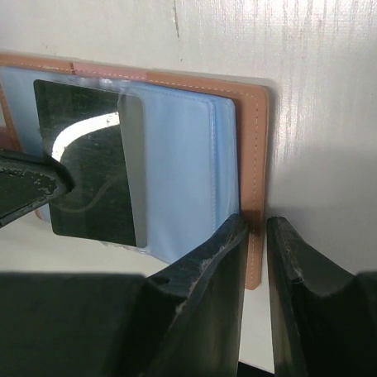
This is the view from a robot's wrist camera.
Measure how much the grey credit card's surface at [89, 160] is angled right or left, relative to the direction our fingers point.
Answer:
17 deg left
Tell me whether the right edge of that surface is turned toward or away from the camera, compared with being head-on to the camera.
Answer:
Toward
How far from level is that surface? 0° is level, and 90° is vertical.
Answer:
5 deg
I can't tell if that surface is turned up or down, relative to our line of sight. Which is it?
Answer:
Down
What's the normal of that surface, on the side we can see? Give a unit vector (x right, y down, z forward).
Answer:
[-0.45, 0.40, -0.80]
